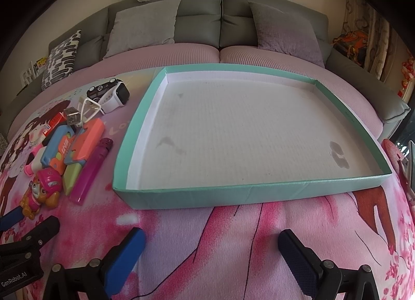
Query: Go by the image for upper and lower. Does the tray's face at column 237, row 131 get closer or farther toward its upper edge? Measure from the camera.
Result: Farther
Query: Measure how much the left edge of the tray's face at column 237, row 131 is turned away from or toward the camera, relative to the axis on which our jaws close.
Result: 0°
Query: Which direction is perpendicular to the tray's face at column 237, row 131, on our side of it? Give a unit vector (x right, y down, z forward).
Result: (-0.02, -0.68, -0.73)
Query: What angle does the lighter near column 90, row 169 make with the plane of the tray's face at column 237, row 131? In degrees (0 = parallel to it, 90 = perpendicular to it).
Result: 1°
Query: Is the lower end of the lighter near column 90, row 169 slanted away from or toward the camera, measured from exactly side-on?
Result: Toward
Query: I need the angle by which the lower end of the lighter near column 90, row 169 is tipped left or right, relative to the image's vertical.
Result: 29° left
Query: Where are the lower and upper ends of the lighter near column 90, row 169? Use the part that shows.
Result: column 73, row 203 and column 110, row 138
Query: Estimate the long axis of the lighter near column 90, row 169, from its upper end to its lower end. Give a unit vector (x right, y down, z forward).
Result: (-0.16, 0.71, -0.68)
